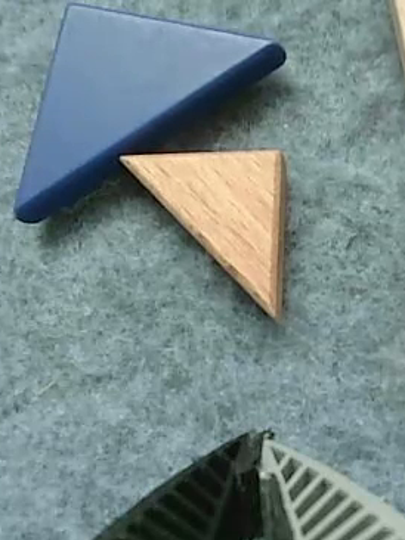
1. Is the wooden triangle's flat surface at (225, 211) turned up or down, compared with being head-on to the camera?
up
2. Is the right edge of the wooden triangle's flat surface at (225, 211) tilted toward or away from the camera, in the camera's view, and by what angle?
toward by 14°
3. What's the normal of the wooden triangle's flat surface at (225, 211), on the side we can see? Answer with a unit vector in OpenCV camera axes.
x=-0.27, y=-0.23, z=-0.93
